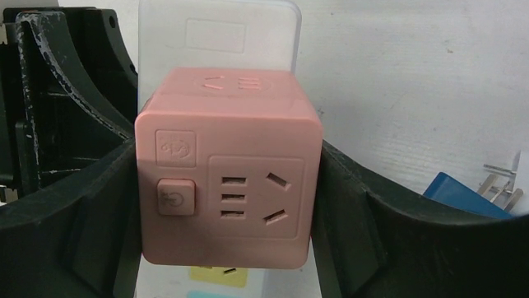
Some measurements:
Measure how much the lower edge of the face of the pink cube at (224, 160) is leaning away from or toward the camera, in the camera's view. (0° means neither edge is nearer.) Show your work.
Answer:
Normal (right, down, forward): (0.05, 0.34, -0.94)
Result: 22 degrees away from the camera.
